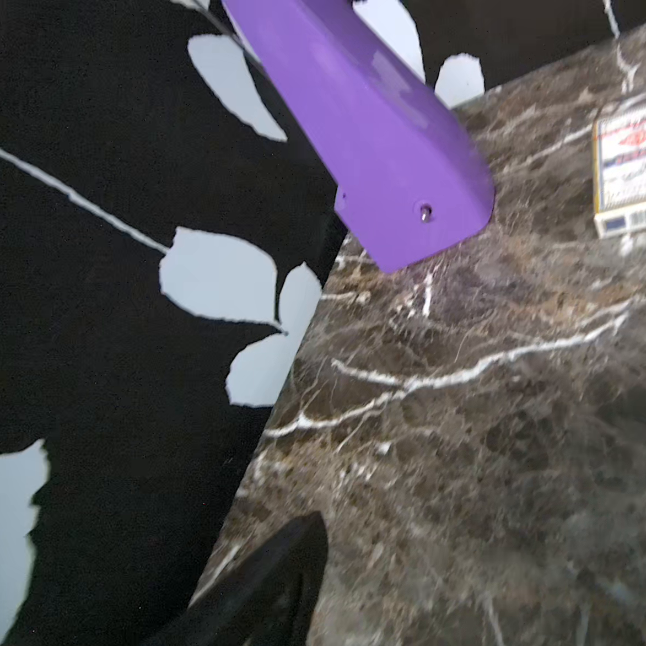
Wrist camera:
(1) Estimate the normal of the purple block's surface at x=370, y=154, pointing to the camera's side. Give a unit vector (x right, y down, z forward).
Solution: (-0.15, 0.79, -0.59)
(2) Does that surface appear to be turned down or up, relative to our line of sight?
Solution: Down.
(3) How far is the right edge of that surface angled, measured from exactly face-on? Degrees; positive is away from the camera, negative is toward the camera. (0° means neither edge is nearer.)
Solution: -8
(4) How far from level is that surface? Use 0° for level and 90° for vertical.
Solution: 90°.
